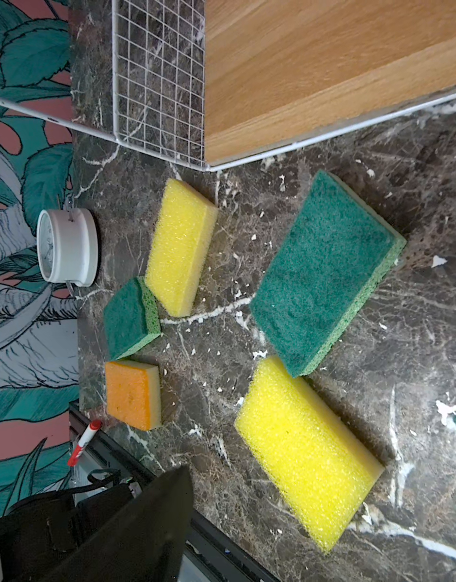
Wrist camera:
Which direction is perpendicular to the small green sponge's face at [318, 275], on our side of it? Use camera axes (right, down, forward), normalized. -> x=-0.81, y=0.02, z=-0.58
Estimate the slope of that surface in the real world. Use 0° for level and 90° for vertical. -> 0 deg.
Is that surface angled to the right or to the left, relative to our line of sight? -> Left.
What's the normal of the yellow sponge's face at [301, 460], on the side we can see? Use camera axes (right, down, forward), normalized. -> x=-0.81, y=0.02, z=-0.58
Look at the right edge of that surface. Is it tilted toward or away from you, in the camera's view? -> Toward.
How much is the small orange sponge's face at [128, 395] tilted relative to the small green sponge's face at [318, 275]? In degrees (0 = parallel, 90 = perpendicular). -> 2 deg.
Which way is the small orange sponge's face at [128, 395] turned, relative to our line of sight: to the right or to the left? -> Left.
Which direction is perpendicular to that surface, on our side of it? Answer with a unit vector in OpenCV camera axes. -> x=-0.80, y=0.01, z=-0.60
